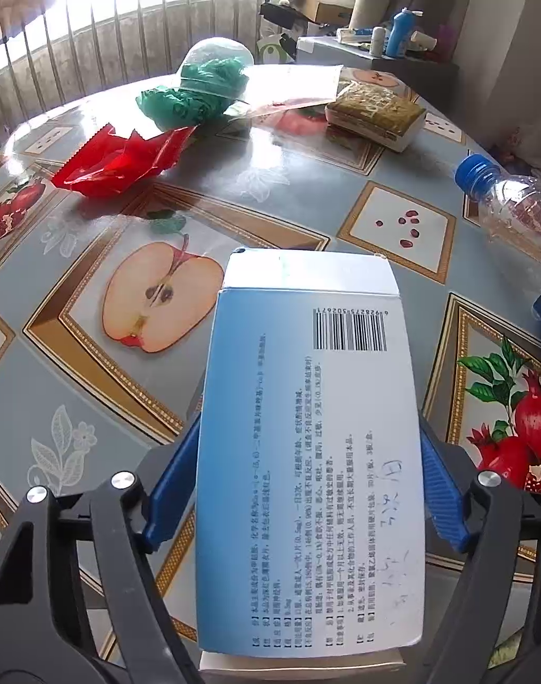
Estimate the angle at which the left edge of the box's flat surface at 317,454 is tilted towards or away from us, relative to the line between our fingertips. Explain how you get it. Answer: Normal (right, down, forward): (-0.05, -0.51, -0.86)
Line between the fingertips: (0.99, 0.01, -0.10)
Result: 2° towards
